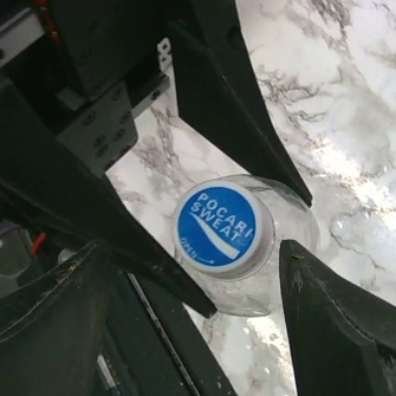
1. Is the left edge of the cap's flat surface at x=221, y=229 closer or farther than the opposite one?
farther
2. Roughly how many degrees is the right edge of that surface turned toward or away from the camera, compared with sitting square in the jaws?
toward by 12°
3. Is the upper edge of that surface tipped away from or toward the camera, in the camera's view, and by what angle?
away by 8°
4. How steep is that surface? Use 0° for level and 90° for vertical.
17°
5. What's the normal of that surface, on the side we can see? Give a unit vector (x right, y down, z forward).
[-0.23, -0.20, -0.95]
